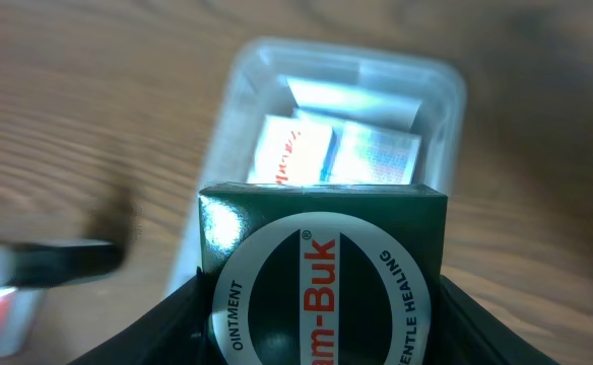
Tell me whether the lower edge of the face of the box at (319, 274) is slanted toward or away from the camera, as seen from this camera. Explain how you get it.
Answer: Normal (right, down, forward): (-0.09, 0.08, -0.99)
Result: away
